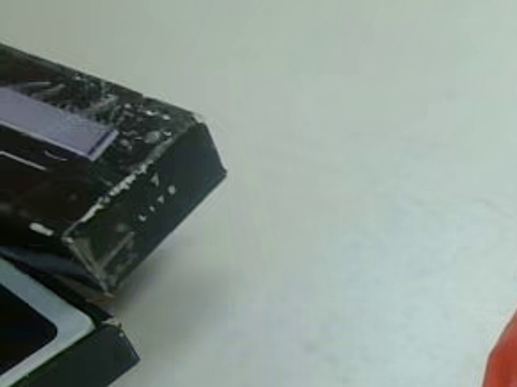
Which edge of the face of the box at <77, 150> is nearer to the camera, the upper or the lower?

lower

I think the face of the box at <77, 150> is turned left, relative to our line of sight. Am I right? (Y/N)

Y

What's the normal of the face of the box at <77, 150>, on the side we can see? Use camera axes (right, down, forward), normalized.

x=-0.17, y=-0.71, z=-0.68

